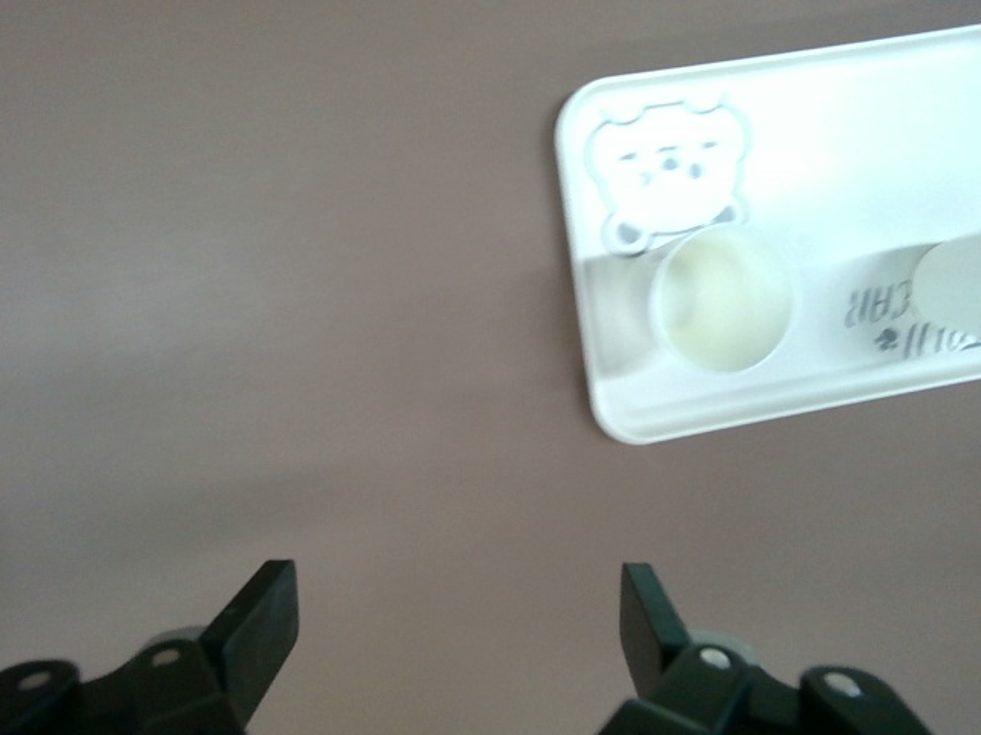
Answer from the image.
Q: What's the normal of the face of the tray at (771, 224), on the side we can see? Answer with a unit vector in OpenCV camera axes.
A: x=0.10, y=0.14, z=-0.98
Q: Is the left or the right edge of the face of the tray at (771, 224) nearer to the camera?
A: Left
